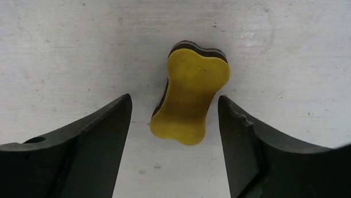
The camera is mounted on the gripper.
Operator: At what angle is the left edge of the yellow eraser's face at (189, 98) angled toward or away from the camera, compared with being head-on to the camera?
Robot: 1 deg away
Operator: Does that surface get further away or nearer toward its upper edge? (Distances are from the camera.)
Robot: Nearer
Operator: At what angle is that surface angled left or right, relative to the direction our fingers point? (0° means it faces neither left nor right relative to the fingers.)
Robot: 2 deg left
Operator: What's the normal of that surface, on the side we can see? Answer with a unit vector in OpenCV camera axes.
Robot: [-0.08, 0.52, -0.85]
